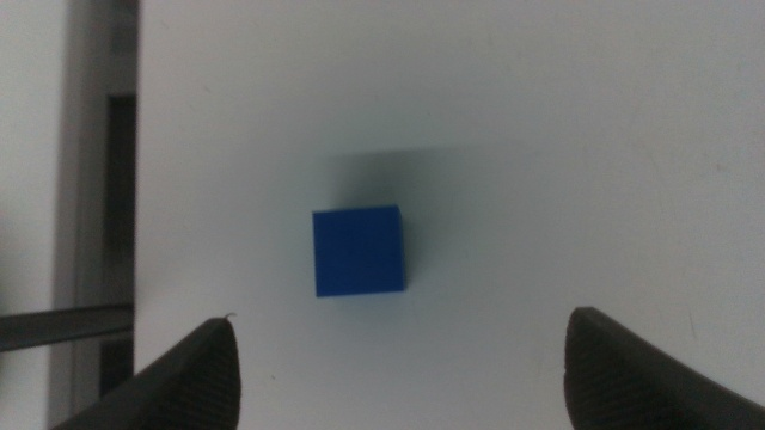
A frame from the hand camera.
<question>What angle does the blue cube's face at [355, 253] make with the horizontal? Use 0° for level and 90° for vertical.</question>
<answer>4°.</answer>
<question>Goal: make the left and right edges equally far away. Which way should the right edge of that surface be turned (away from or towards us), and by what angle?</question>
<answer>Turn it away from us by 6°.</answer>
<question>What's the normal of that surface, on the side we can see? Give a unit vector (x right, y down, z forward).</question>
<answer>x=-0.06, y=-0.10, z=-0.99</answer>
